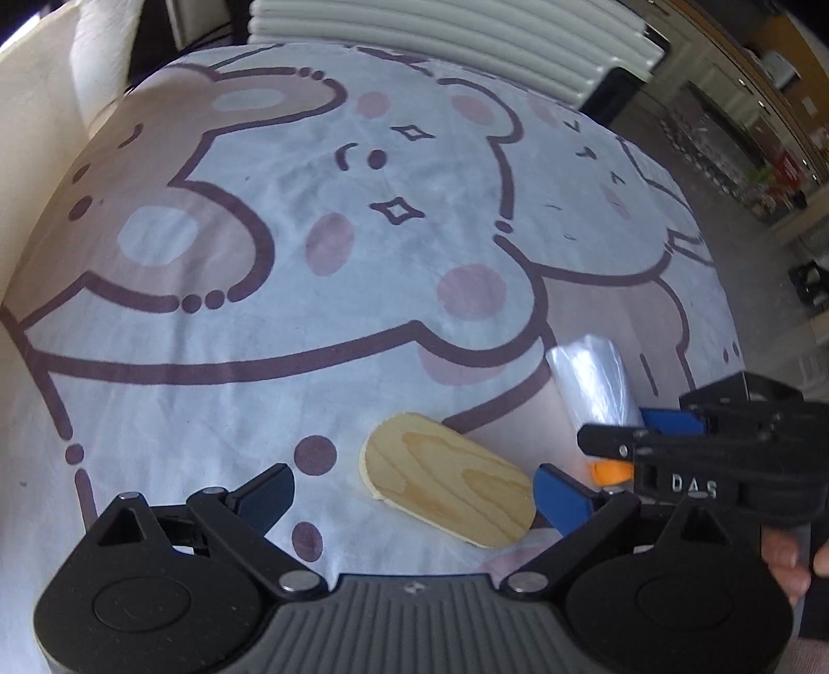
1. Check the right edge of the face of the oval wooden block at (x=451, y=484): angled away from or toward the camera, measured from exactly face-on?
away
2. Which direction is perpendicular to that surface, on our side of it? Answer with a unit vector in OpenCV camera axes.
[0.20, -0.45, -0.87]
